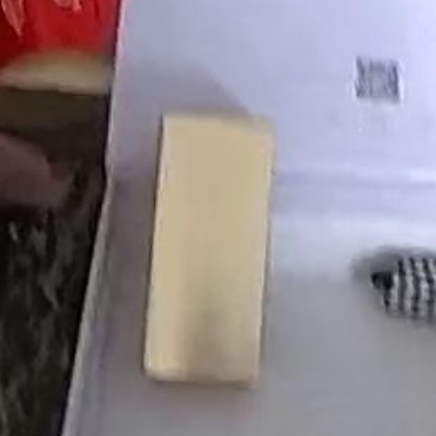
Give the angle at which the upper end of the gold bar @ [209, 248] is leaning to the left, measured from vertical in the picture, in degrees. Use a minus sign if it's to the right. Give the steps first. Ends: upper [215, 111]; lower [203, 385]
Result: -3
